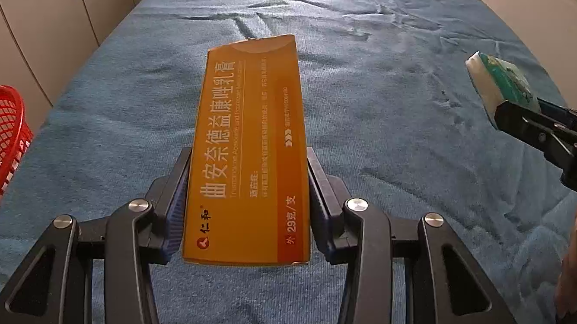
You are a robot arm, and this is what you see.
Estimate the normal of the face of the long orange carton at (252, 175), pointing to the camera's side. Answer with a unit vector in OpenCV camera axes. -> [-0.01, -0.30, -0.95]
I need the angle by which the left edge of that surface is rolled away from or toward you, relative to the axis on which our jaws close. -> 9° away
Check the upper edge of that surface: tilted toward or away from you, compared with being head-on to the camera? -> away
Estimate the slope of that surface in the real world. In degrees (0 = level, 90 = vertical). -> 14°
